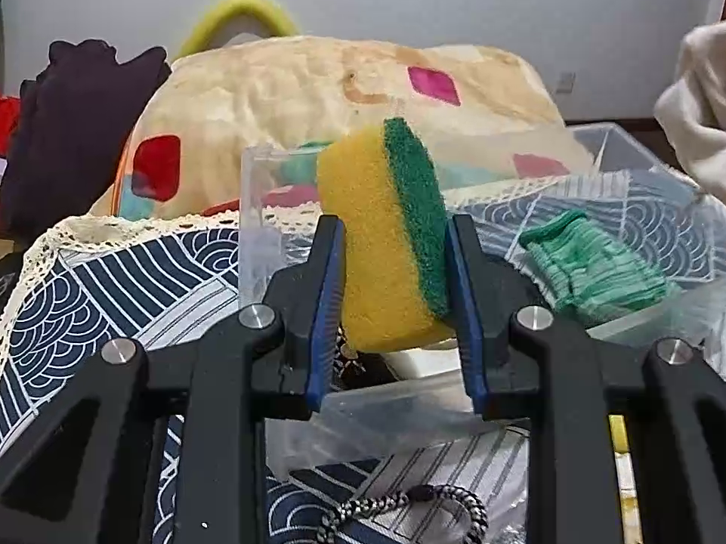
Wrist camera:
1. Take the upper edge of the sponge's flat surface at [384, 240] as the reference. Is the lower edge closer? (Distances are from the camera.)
Yep.
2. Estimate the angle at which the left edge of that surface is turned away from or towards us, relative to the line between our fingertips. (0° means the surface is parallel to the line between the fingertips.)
Away by 23 degrees.
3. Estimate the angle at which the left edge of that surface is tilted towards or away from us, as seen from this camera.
Away by 25 degrees.
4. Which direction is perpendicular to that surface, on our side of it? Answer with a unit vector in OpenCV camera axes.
(-0.44, -0.18, -0.88)
